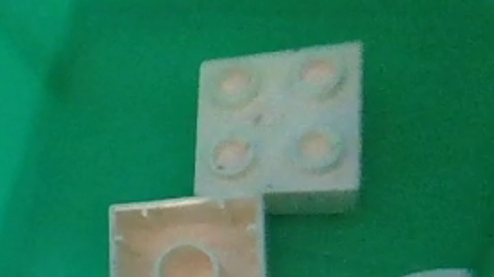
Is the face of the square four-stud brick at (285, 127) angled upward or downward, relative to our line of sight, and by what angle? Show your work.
Normal (right, down, forward): (-0.10, -0.40, -0.91)
Result: 24° up
